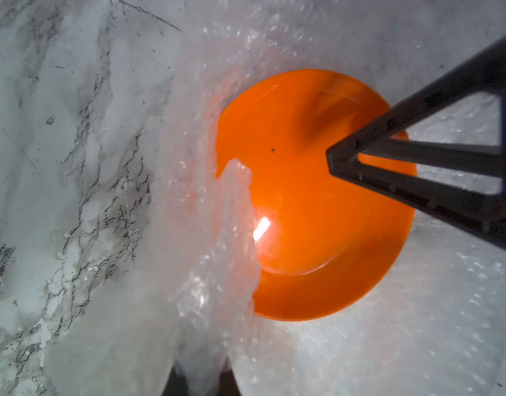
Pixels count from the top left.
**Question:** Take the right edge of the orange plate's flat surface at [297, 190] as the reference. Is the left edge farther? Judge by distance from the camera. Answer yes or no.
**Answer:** No

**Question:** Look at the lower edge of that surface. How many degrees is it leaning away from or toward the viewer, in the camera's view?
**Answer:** Away from the viewer by 4 degrees

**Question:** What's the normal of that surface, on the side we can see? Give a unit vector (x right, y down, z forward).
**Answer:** [0.21, 0.09, -0.97]

